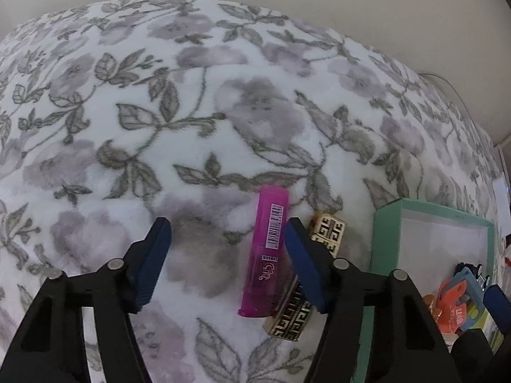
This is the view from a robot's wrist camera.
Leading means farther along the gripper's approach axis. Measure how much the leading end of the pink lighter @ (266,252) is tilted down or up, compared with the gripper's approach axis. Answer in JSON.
{"direction": "up", "degrees": 51}
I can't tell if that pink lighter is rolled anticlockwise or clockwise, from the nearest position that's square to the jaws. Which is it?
clockwise
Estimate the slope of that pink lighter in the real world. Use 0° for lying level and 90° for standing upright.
0 degrees
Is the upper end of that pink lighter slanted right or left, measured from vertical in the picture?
right
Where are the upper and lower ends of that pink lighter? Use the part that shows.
(275,186) and (254,318)
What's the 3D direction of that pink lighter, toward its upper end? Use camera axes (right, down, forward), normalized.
(0.14, -0.94, 0.31)
